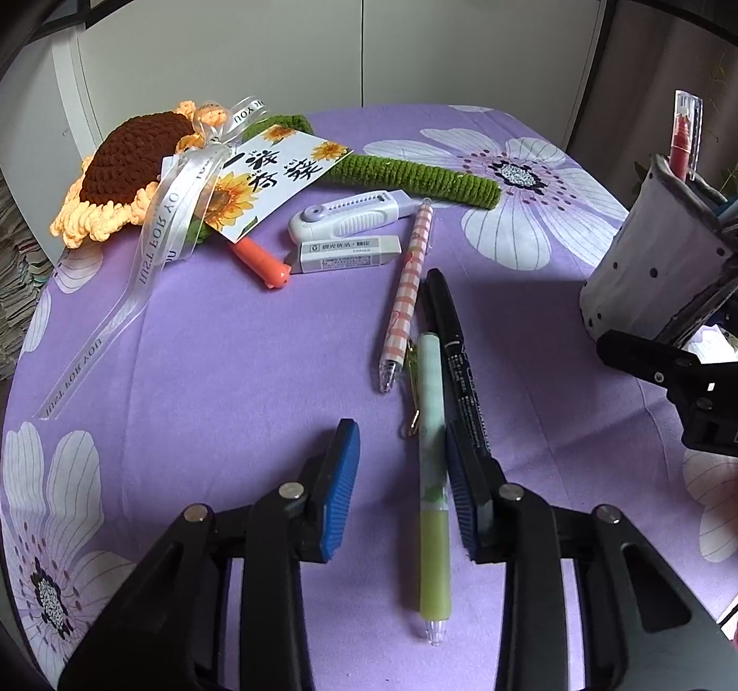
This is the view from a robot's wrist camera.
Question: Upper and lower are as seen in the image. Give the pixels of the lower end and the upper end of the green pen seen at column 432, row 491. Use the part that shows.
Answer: column 436, row 645 and column 425, row 332

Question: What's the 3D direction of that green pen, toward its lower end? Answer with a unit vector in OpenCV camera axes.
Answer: [-0.04, 0.86, -0.51]

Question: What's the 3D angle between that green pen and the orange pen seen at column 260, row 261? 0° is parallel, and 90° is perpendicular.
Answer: 50°

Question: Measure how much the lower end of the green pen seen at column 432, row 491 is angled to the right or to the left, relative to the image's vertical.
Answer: to the right by 2°

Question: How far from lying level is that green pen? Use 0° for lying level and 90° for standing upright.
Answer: 1°

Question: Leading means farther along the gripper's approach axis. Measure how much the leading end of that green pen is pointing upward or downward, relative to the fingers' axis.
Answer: upward by 44°

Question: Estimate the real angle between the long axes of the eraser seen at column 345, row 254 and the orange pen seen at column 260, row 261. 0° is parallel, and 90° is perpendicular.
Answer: 49°

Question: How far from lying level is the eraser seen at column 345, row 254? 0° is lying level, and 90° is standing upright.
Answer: 1°

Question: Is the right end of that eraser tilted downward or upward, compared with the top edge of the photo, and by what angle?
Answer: upward by 6°

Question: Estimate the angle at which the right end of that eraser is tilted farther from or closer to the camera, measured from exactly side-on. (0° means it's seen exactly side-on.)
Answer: 0°

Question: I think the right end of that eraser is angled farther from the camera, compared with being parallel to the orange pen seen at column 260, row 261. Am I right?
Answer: yes

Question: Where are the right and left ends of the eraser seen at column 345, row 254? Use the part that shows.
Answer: column 401, row 249 and column 291, row 261

